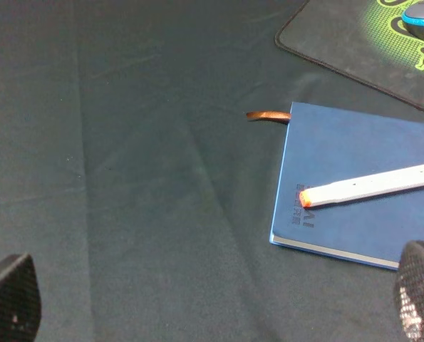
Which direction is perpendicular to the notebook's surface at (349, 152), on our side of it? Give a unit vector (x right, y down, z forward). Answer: [0.03, -0.53, -0.85]
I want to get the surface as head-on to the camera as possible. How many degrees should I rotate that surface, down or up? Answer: turn it down by 36°
